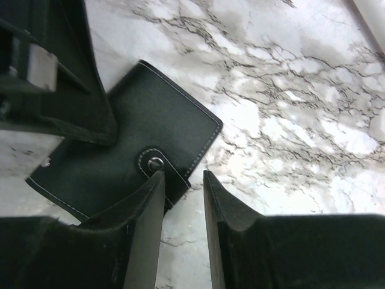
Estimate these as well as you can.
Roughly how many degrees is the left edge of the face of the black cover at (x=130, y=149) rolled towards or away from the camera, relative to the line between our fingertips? 13° towards
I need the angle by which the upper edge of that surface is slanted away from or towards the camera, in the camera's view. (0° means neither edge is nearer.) 3° away
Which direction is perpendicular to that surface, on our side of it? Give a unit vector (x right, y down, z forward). (0.22, -0.06, -0.97)
